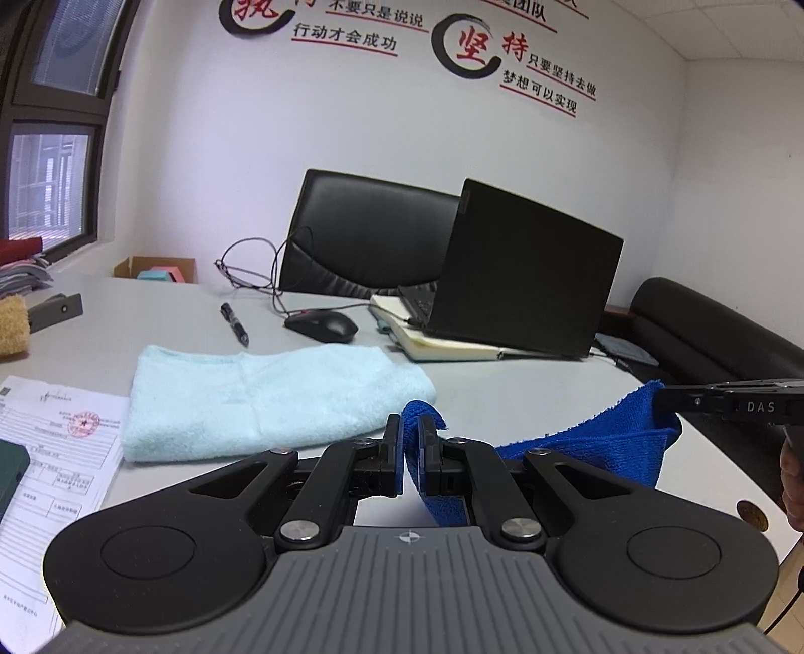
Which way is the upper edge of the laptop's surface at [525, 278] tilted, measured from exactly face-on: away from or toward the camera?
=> Toward
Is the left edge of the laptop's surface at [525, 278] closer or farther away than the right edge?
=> Closer
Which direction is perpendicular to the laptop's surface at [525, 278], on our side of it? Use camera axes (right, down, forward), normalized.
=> [0.22, 0.34, -0.91]
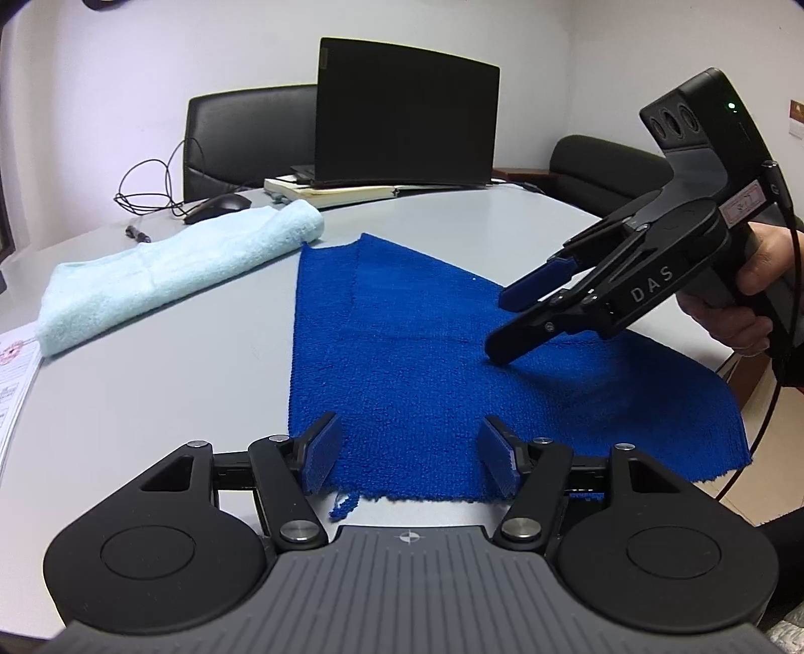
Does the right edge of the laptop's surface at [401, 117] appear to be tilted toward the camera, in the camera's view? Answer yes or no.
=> No
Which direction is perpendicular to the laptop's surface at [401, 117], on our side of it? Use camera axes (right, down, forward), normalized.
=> [0.45, 0.45, -0.77]
